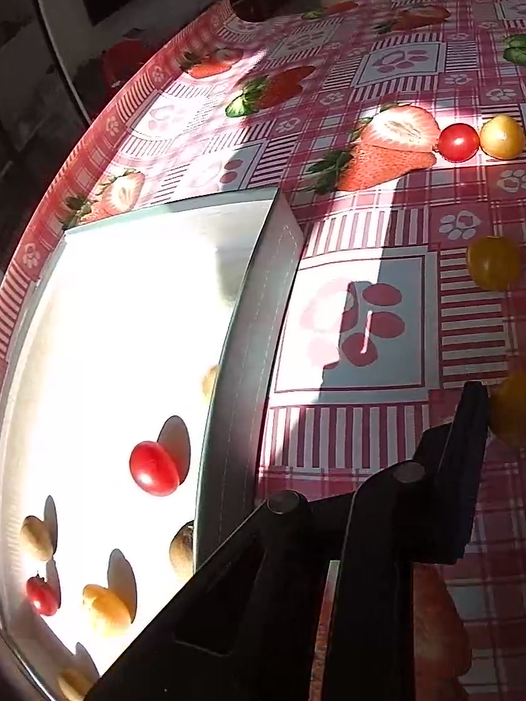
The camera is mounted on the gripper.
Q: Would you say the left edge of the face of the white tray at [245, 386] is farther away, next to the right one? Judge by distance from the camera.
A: no
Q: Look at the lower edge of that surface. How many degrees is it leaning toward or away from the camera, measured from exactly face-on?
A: away by 4 deg
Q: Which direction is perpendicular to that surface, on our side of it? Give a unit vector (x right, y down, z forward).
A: [0.85, 0.01, -0.52]
